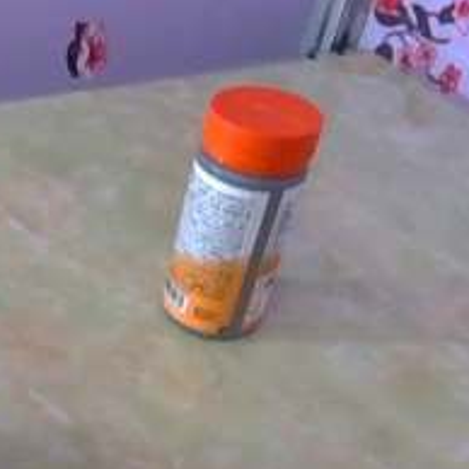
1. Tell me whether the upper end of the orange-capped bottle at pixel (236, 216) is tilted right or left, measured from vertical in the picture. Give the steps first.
Ends: upper (269, 87); lower (205, 335)
Result: Right.
